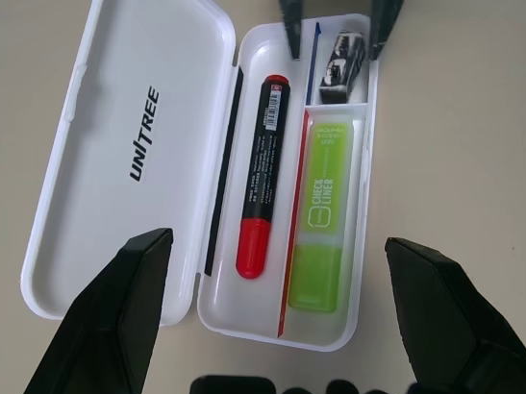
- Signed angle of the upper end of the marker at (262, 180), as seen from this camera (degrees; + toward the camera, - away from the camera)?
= -19
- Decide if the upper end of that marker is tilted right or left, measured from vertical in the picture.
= right
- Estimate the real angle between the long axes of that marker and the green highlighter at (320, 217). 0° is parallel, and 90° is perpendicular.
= 1°
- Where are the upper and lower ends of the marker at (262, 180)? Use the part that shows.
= (278, 75) and (247, 278)
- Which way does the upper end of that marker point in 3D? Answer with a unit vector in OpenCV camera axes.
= [0.14, -0.95, 0.27]
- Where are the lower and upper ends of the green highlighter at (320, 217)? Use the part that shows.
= (310, 310) and (331, 121)
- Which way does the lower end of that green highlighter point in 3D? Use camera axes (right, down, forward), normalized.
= [-0.14, 0.95, -0.28]
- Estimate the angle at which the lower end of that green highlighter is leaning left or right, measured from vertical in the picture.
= 6° left
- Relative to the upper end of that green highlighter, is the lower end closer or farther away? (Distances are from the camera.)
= closer
